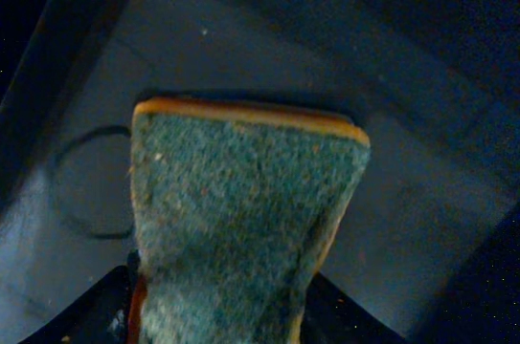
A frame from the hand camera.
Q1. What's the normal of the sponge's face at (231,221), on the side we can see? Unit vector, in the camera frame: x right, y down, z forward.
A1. x=0.08, y=0.10, z=-0.99

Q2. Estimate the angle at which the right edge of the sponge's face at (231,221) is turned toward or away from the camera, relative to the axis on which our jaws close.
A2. 4 degrees toward the camera

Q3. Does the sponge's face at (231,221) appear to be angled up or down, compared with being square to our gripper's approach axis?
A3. up

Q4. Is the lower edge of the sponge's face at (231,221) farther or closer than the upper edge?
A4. farther

